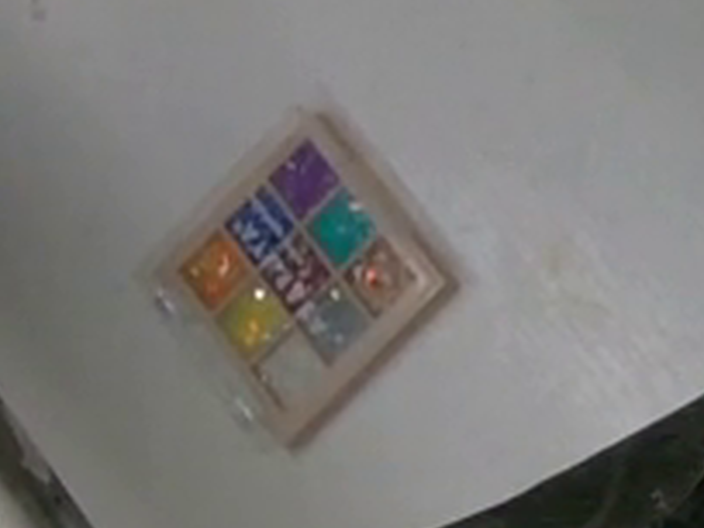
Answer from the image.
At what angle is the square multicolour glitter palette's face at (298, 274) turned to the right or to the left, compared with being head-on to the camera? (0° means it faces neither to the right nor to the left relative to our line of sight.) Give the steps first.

Normal (right, down, forward): x=-0.63, y=-0.04, z=-0.78
Result: to the left by 41 degrees

